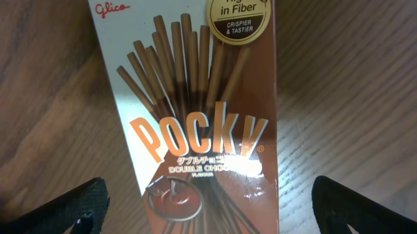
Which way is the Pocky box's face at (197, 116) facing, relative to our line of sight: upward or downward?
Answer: Down
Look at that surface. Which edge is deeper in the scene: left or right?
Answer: Left
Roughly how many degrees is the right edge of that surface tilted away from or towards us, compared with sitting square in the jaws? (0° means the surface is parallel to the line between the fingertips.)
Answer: Towards by 6 degrees
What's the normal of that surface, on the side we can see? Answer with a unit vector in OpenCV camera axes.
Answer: [-0.10, 0.35, -0.93]
